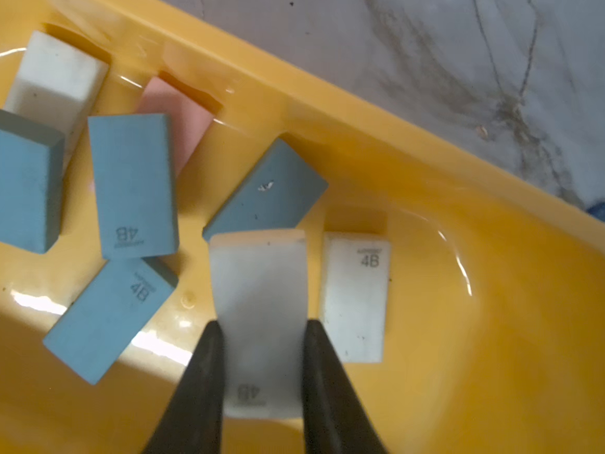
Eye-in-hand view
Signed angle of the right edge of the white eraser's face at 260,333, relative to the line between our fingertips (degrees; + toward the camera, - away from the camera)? 3
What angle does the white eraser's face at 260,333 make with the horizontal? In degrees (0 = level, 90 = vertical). 7°
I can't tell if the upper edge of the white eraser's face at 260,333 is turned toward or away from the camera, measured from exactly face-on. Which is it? toward
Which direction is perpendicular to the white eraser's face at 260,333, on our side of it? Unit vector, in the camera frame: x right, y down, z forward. x=0.05, y=0.26, z=-0.96
